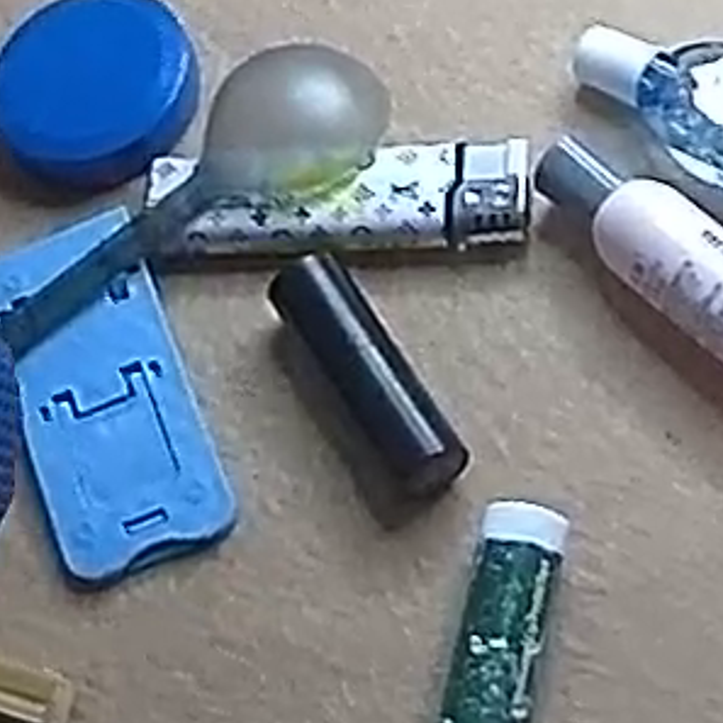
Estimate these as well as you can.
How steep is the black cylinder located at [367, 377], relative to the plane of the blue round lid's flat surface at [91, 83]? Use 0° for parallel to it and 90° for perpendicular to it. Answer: 1 degree
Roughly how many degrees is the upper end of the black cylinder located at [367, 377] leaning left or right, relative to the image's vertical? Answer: 33 degrees left
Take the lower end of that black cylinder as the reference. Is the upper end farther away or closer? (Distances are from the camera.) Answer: farther away
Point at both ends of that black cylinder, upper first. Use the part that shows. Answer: [293, 260] and [443, 491]
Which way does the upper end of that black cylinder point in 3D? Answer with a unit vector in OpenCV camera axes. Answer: x=-0.48, y=-0.75, z=0.45
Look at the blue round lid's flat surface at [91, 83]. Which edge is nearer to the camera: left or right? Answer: right
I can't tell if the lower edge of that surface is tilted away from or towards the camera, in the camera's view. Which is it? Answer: towards
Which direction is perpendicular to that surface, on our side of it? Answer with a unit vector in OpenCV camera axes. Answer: x=-0.19, y=-0.40, z=-0.90
